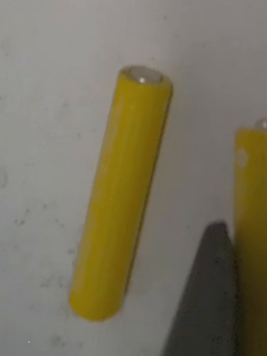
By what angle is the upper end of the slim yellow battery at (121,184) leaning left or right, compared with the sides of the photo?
12 degrees right

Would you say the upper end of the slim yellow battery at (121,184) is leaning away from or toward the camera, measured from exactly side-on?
Toward the camera

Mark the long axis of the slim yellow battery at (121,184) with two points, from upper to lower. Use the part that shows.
(146,67) and (92,320)

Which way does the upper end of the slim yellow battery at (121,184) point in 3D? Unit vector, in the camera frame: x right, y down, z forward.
[0.20, -0.88, -0.43]

